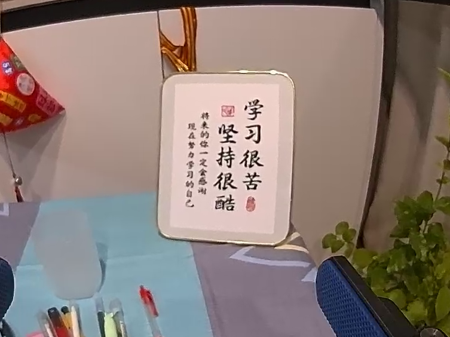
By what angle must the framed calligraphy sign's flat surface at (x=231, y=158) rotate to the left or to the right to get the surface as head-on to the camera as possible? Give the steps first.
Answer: Normal (right, down, forward): [-0.11, 0.02, -0.99]
Result: Turn it to the right by 5 deg
